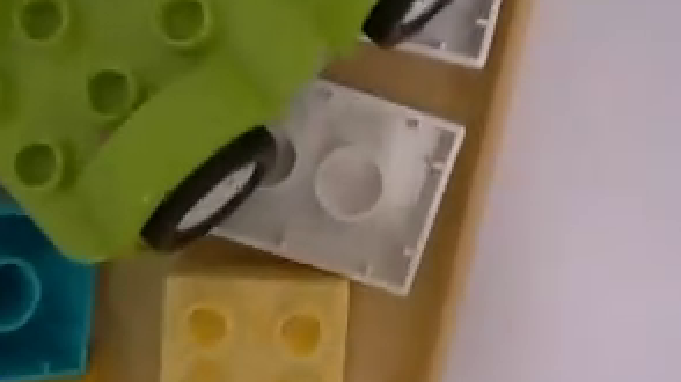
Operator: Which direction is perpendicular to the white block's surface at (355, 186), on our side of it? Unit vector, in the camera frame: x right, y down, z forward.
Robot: (0.03, 0.07, -1.00)
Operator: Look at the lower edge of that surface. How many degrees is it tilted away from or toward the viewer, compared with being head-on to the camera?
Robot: 4 deg away from the viewer
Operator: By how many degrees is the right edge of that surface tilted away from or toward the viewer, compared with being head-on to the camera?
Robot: 3 deg away from the viewer
